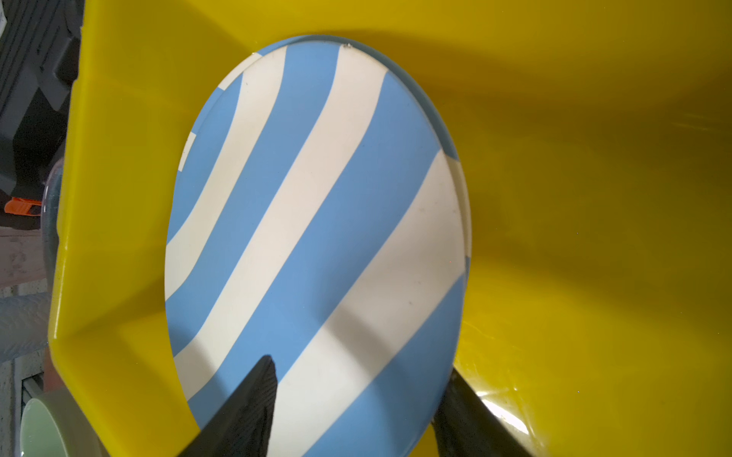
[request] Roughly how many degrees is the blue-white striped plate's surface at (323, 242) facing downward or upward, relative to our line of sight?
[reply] 0°
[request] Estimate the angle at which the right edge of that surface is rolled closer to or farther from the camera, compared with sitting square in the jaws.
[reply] 34° closer to the camera
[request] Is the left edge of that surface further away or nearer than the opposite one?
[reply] further away
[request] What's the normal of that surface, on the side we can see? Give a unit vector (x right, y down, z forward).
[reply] [-0.50, -0.03, -0.87]
